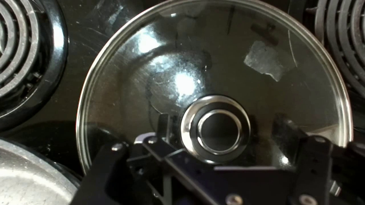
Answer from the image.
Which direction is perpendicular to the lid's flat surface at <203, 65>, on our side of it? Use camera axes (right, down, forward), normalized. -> x=-0.01, y=-0.01, z=-1.00
